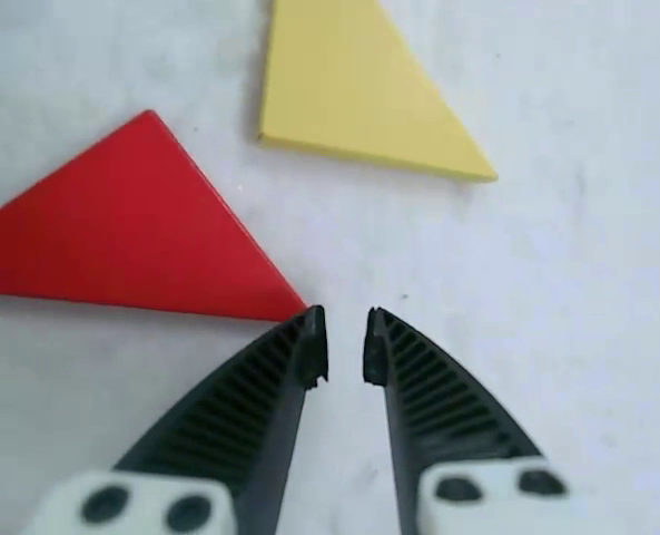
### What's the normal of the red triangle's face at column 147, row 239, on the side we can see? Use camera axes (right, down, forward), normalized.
x=0.22, y=0.01, z=-0.98

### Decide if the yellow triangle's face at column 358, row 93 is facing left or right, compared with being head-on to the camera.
Right

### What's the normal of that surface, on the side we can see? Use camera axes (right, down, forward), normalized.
x=0.19, y=-0.01, z=-0.98

